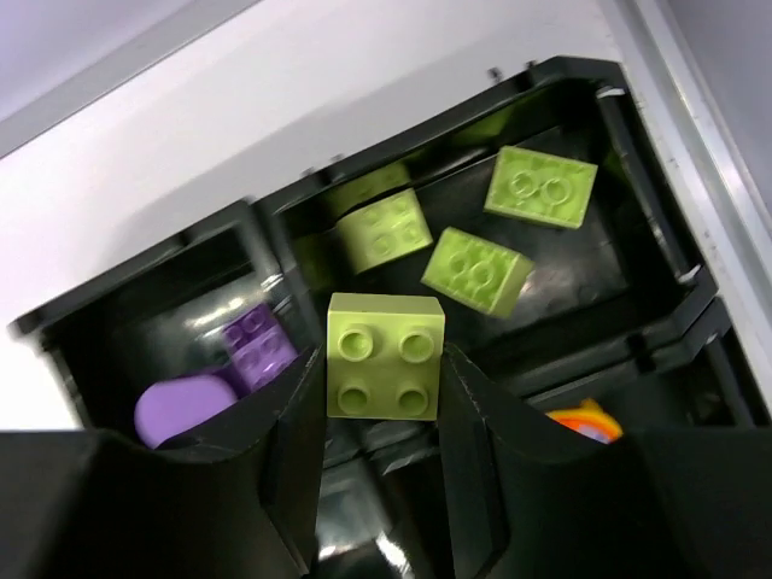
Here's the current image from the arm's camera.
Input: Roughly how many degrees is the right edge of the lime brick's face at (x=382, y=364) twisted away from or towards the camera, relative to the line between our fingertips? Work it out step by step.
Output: Normal (right, down, forward): x=0.00, y=0.16, z=-0.99
Line between the fingertips: x=1.00, y=-0.01, z=-0.01
Result: 0 deg
